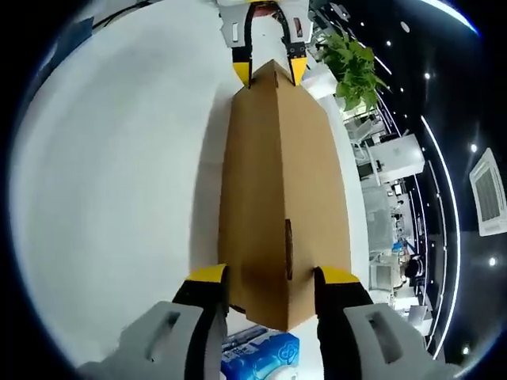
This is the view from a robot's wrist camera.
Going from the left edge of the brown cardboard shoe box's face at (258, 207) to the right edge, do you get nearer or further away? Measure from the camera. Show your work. Normal (right, down, forward): x=-0.73, y=-0.24, z=-0.63
Result: nearer
